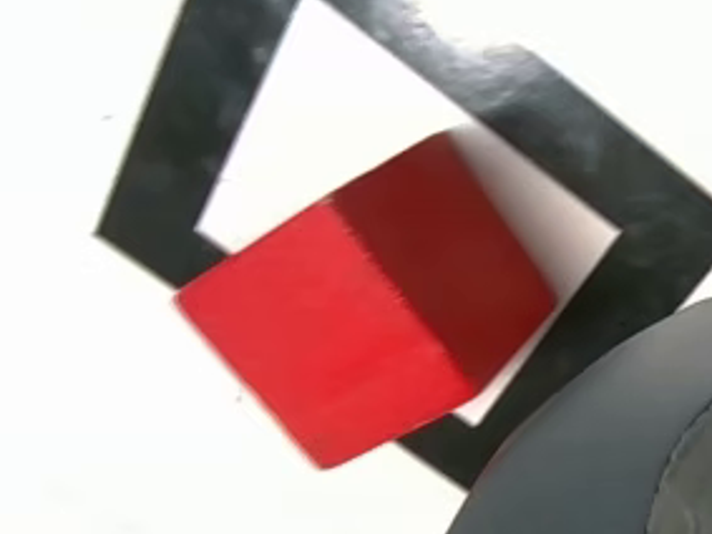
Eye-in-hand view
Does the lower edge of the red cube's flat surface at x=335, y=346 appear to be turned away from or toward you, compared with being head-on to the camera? Away
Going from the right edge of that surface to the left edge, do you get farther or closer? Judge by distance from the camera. Farther
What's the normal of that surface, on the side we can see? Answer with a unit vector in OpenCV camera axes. [-0.50, 0.39, -0.78]
